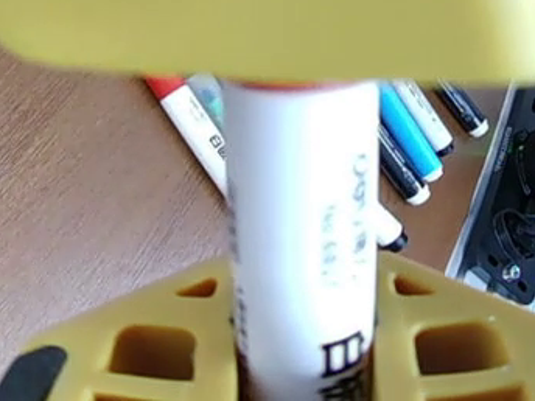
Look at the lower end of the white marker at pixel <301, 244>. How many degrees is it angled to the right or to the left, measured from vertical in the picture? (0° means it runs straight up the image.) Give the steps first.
Ends: lower <297, 400>; upper <306, 83>
Result: Left by 2 deg
